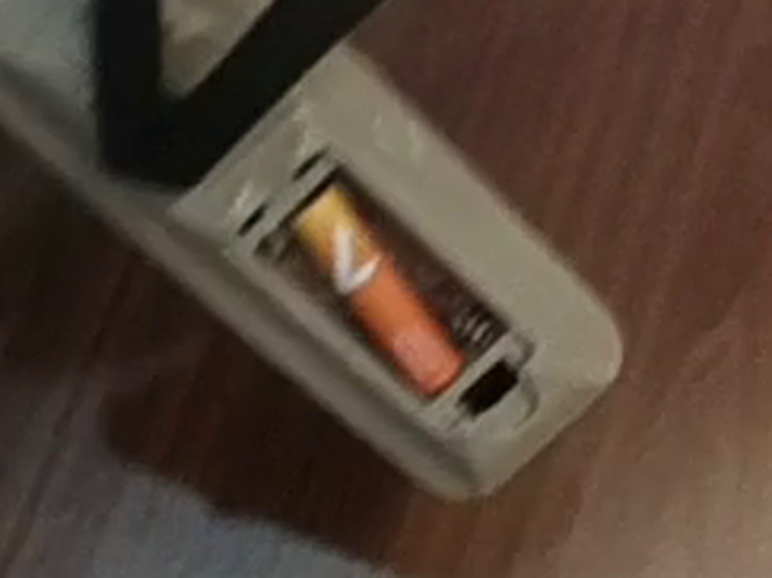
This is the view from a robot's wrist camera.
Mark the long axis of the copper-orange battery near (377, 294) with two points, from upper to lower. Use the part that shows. (309, 200) and (446, 387)
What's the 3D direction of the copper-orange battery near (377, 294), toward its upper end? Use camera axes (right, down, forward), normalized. x=-0.55, y=-0.75, z=-0.36
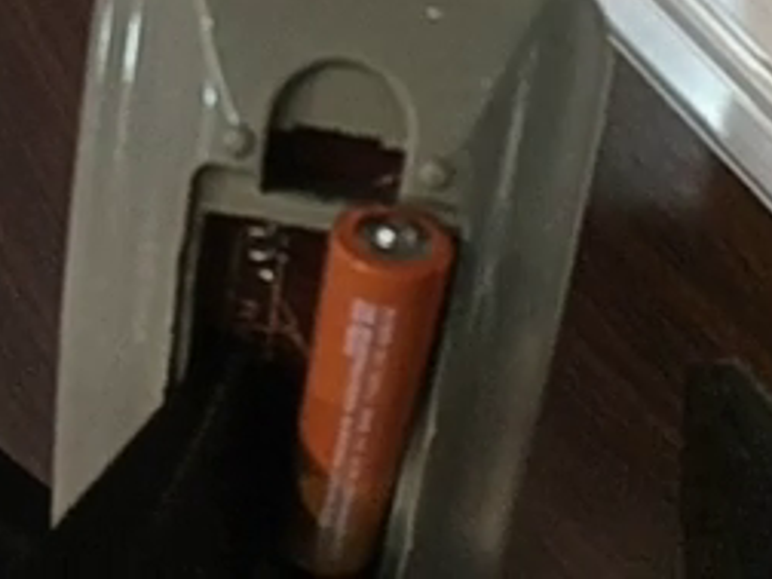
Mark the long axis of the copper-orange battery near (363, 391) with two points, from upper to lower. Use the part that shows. (399, 206) and (326, 576)
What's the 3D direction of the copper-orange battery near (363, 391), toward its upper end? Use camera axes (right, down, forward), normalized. x=0.16, y=-0.83, z=-0.54
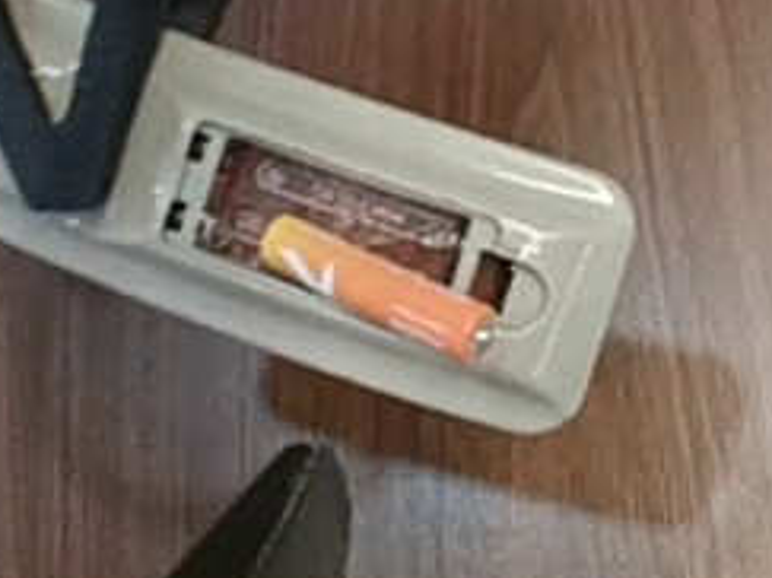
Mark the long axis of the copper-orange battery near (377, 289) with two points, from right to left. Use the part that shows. (491, 340) and (264, 234)
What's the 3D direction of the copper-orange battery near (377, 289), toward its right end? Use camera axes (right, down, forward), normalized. x=0.88, y=0.41, z=-0.26
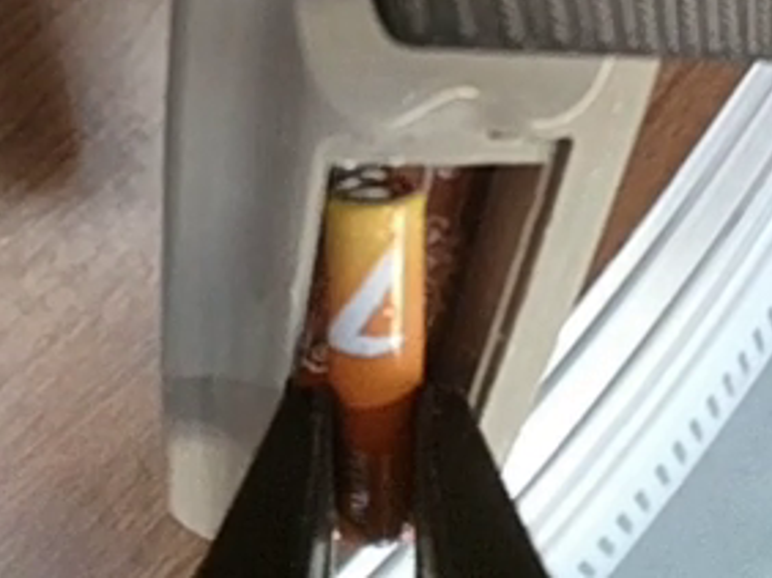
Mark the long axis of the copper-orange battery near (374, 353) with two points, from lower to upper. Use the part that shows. (374, 538) and (374, 168)
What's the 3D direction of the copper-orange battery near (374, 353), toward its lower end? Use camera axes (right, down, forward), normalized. x=0.00, y=0.87, z=0.50
